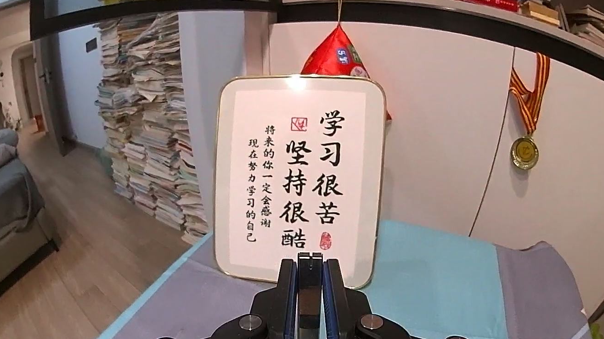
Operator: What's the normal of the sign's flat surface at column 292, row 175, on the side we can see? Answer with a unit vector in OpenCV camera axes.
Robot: [-0.14, 0.01, -0.99]
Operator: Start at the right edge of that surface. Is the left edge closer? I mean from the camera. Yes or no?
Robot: no
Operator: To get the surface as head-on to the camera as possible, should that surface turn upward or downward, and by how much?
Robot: turn it upward by 2 degrees
